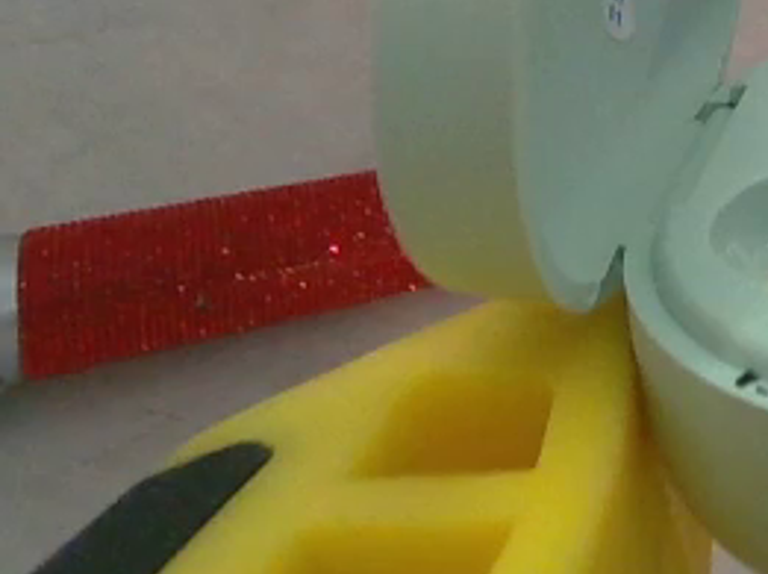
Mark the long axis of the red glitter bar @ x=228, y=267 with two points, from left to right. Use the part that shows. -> x=0, y=318 and x=419, y=226
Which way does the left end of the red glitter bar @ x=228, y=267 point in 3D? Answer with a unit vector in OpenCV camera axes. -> x=-0.98, y=0.18, z=-0.13
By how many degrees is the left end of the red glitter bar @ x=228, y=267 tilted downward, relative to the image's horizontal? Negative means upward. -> 12
